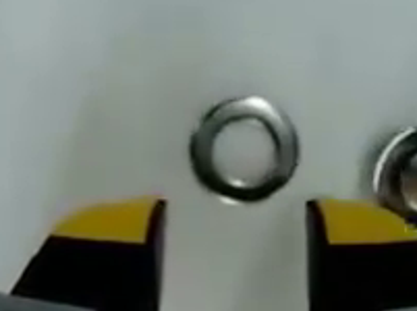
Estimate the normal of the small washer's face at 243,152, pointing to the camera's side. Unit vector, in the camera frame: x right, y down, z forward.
(-0.02, 0.09, -1.00)
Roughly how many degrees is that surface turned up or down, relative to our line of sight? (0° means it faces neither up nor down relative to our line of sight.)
Down by 5 deg
